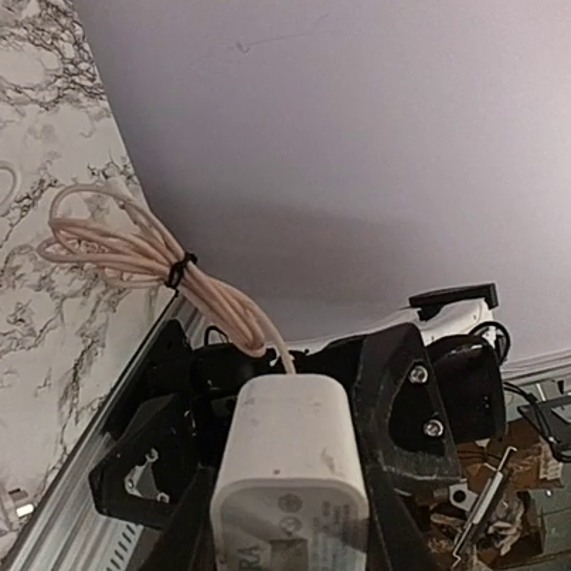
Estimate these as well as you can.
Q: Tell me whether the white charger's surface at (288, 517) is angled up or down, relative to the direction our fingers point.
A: up
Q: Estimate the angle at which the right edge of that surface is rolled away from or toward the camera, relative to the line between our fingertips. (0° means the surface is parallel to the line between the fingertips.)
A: away by 1°
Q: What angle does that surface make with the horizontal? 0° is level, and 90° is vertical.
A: 73°
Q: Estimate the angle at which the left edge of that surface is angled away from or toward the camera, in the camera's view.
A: toward by 1°
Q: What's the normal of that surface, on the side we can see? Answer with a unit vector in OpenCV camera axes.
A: [0.01, -0.01, -1.00]
